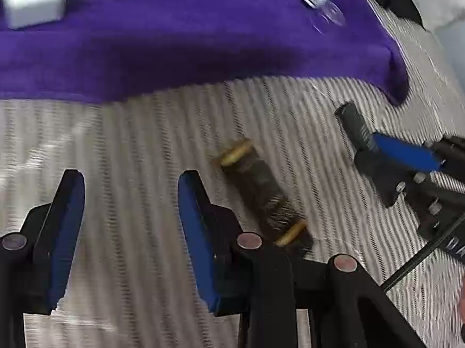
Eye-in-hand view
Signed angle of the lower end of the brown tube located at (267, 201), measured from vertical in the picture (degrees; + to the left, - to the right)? -35
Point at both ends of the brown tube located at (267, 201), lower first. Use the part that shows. (304, 256) and (228, 147)
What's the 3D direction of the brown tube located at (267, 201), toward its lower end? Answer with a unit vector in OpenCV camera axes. [0.59, 0.81, 0.07]
